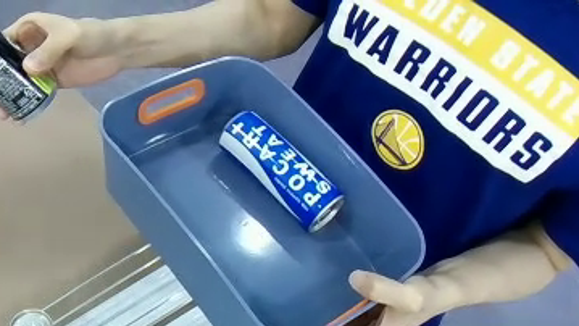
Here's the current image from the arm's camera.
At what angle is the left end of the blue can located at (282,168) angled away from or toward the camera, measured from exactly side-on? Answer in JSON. {"direction": "away", "degrees": 18}
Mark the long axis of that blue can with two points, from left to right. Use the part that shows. (230,121) and (332,218)
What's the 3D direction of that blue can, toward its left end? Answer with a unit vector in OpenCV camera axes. (-0.69, -0.66, 0.30)
